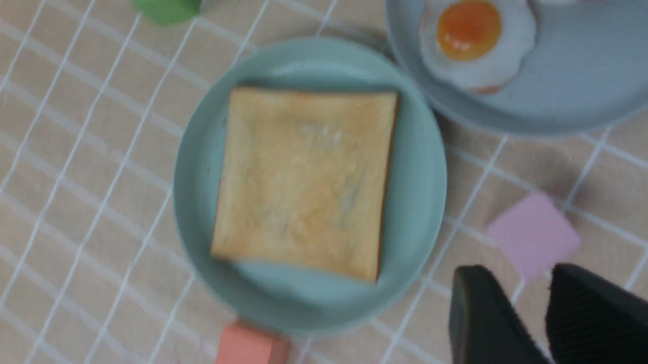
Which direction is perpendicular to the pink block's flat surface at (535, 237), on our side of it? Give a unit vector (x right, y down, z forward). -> (-0.30, -0.11, -0.95)
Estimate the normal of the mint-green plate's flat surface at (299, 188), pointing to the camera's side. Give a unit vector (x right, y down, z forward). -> (-0.30, -0.10, -0.95)
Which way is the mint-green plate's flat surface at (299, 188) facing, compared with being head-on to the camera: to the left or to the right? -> Left.
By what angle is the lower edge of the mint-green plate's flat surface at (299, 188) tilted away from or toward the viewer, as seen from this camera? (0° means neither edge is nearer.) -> 6° toward.
